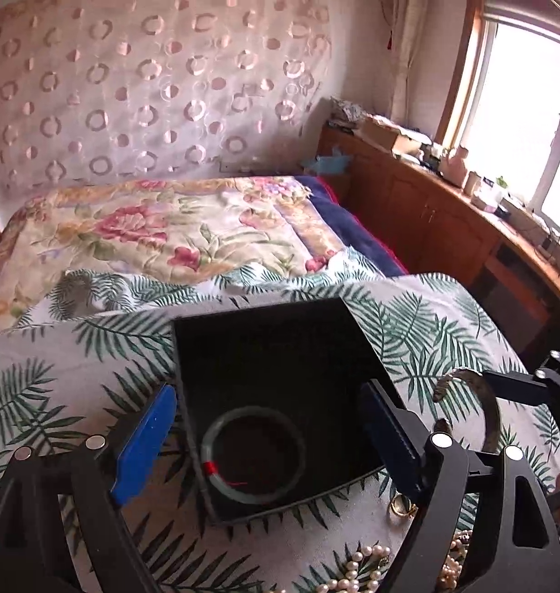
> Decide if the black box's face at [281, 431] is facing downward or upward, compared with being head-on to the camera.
up
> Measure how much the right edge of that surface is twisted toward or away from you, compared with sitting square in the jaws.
6 deg away
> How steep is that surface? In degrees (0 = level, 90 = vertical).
3 deg
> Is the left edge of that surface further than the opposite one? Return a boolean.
false
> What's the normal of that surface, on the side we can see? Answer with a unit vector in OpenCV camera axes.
x=0.15, y=-0.69, z=-0.71
